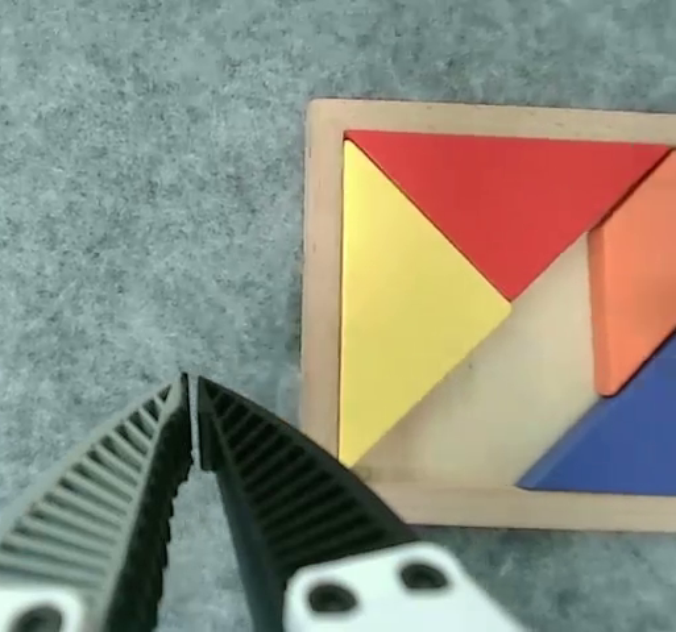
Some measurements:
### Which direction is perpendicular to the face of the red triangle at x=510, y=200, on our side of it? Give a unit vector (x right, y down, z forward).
x=0.17, y=-0.10, z=-0.98

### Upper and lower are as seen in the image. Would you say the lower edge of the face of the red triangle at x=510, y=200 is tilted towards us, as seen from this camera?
Yes

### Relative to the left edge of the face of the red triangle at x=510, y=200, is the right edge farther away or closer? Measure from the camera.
Farther away

